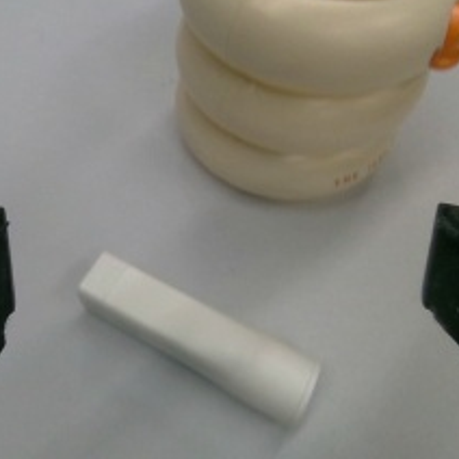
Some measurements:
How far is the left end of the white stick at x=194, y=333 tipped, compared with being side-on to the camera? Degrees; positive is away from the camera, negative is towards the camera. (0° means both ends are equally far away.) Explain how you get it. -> Ends: left x=86, y=271; right x=311, y=402
Axis, right to left (right, down, forward): (-0.88, -0.45, 0.12)
Result: 5
